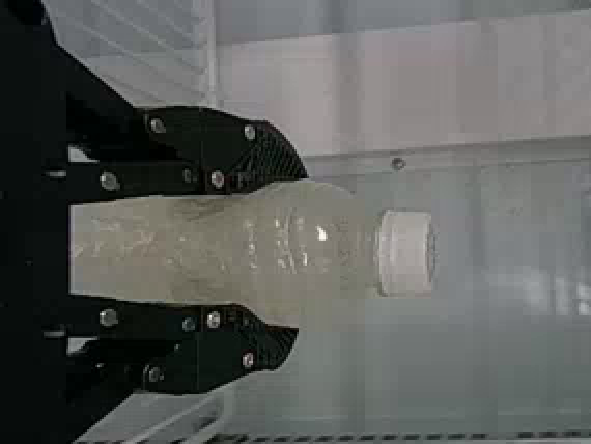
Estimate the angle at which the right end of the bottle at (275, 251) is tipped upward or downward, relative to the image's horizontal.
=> Down by 1 degree.
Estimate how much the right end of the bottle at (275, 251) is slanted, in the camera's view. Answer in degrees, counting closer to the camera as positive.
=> 16
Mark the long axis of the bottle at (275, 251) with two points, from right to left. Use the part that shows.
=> (434, 254) and (71, 248)
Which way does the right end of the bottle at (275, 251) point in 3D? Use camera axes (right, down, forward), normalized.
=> [0.98, 0.01, -0.20]
